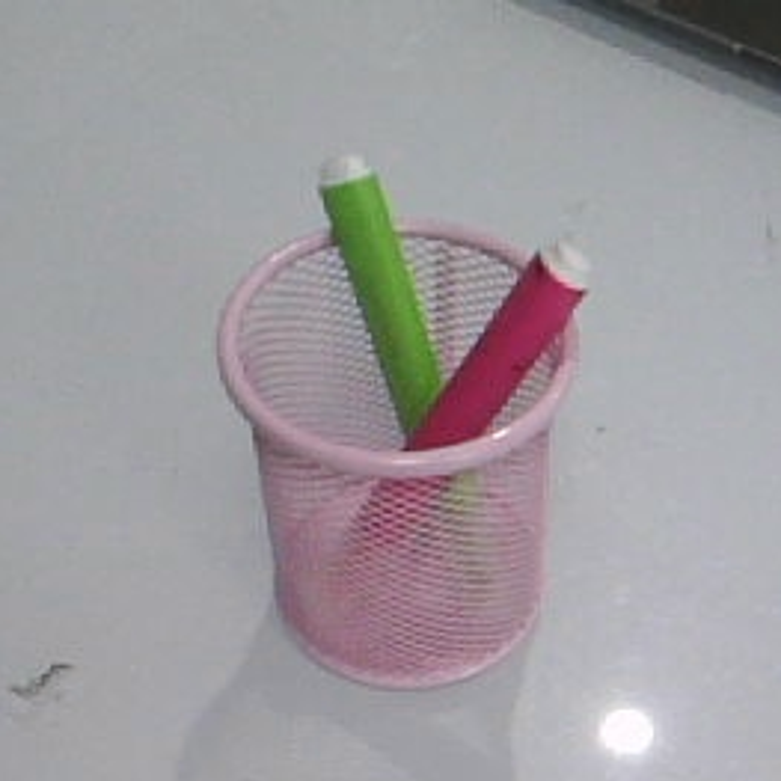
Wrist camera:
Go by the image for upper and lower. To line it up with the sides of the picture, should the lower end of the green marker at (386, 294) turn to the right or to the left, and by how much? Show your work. Ends: lower (431, 424); upper (339, 156)
Result: turn it to the left by 19 deg
